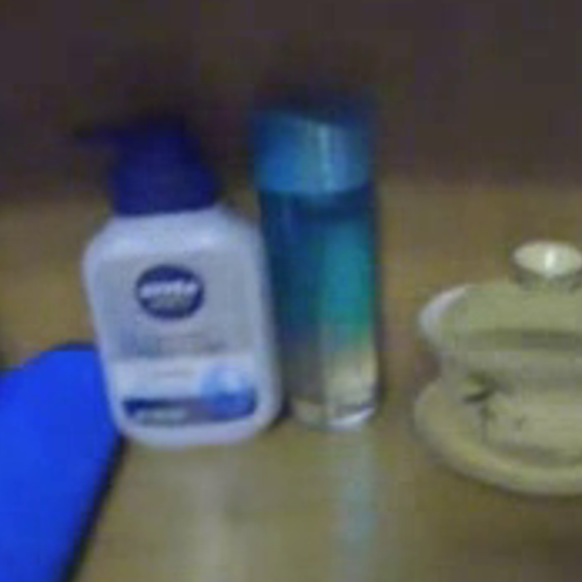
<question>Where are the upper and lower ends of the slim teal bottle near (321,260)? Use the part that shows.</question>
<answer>(301,97) and (339,426)</answer>
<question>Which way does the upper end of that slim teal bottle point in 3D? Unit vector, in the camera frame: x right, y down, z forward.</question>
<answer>[-0.09, -0.90, -0.43]</answer>
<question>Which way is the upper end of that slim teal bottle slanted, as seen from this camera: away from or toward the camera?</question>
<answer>toward</answer>
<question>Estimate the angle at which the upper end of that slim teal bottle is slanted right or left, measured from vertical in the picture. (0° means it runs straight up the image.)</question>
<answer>7 degrees left</answer>
